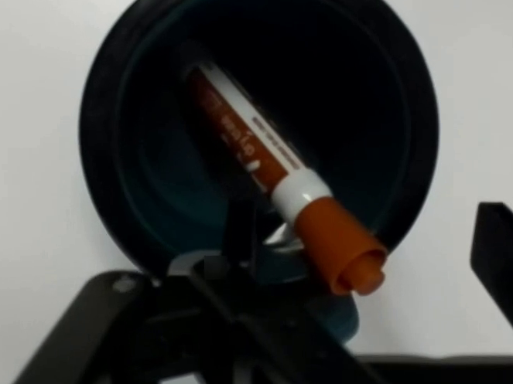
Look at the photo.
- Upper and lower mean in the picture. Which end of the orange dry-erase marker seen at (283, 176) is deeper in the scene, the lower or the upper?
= upper
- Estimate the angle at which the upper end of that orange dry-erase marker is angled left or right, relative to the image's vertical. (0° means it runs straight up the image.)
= 40° left
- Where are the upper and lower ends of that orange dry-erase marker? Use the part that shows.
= (191, 65) and (376, 288)
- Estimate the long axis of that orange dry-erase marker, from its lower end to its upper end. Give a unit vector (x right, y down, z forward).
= x=-0.49, y=-0.64, z=0.59
